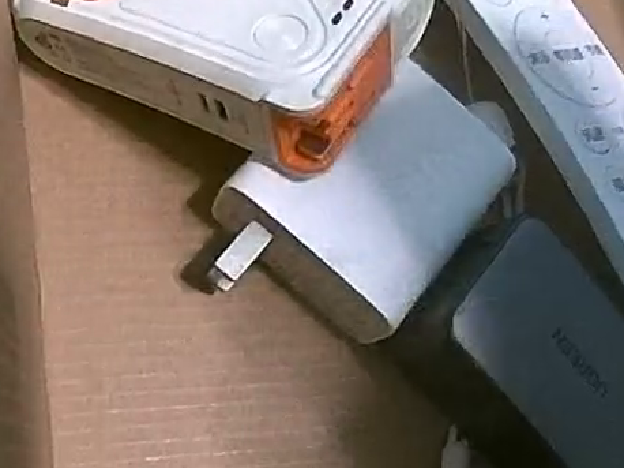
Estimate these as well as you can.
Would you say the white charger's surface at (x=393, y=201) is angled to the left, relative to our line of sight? Nope.
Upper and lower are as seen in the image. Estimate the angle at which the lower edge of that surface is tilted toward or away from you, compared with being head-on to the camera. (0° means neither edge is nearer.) Toward by 16 degrees.
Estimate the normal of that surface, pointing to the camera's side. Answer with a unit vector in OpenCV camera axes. x=0.29, y=-0.22, z=-0.93
